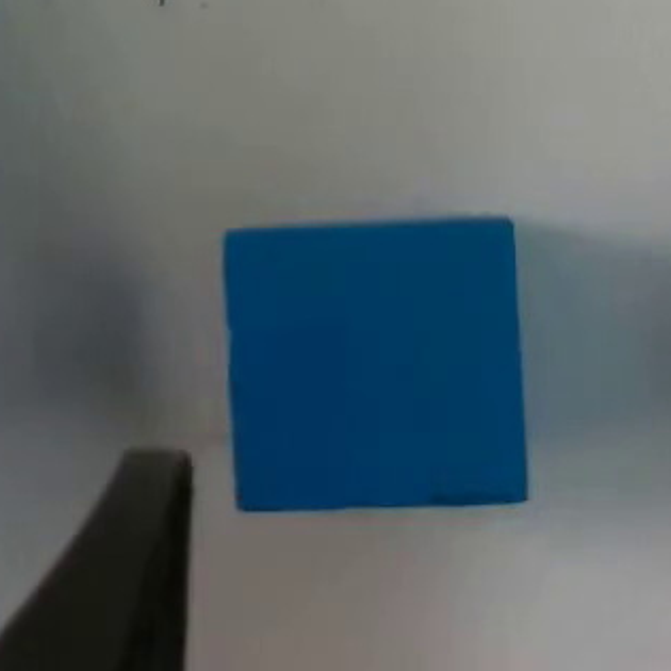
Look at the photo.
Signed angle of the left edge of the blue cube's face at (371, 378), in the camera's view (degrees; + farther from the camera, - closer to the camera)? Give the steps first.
Normal (right, down, forward): [-0.02, 0.06, -1.00]
Result: 0
